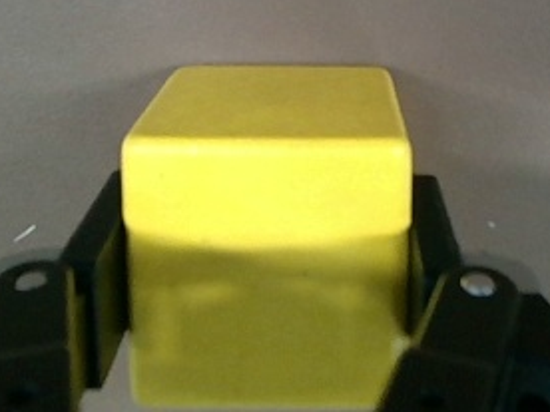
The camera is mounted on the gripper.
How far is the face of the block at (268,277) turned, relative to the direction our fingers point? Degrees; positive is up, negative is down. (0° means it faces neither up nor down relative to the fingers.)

4

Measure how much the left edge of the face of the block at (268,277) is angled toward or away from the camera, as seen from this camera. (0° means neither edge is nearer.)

Away by 5 degrees

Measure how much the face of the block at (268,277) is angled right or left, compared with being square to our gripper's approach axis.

Left by 1 degree

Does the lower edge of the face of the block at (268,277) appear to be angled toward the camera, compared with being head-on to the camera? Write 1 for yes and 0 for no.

0

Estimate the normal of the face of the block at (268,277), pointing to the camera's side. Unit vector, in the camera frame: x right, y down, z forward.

x=-0.07, y=0.37, z=-0.93

